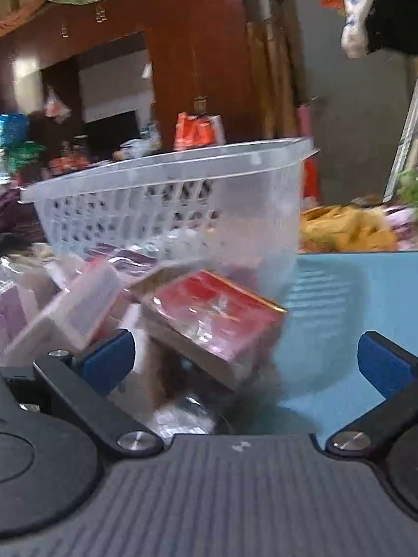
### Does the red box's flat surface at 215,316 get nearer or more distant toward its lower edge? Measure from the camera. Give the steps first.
Normal (right, down, forward): [0.05, -0.80, -0.59]
Result: Nearer

